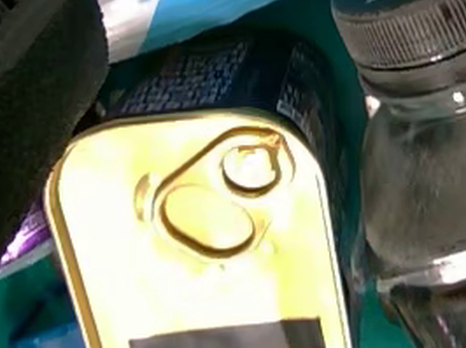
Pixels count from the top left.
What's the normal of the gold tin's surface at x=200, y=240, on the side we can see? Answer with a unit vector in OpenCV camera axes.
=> [-0.18, 0.58, -0.80]
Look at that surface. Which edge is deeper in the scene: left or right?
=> left
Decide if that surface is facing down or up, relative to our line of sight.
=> down
